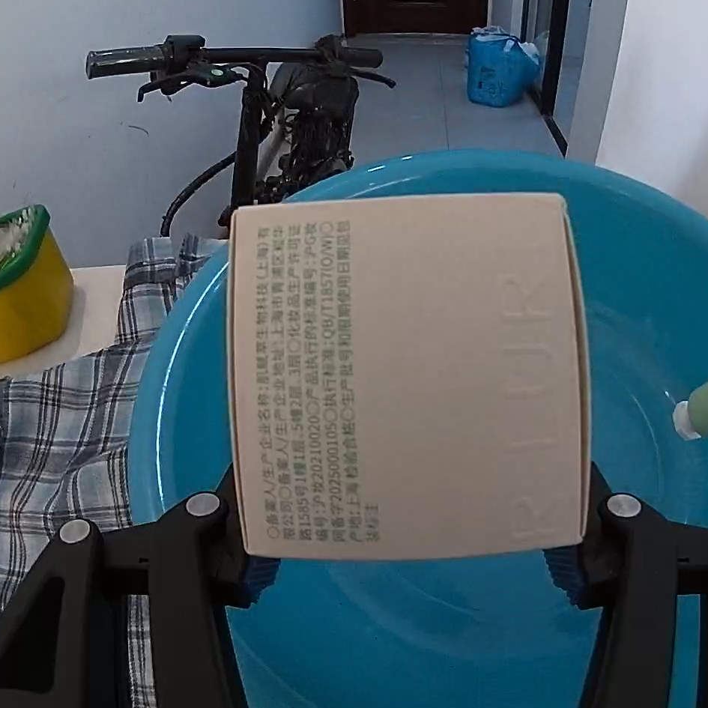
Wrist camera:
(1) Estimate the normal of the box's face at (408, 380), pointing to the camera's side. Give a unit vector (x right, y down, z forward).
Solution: [-0.10, -0.01, -0.99]
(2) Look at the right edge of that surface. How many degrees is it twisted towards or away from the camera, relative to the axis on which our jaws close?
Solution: 1 degree away from the camera
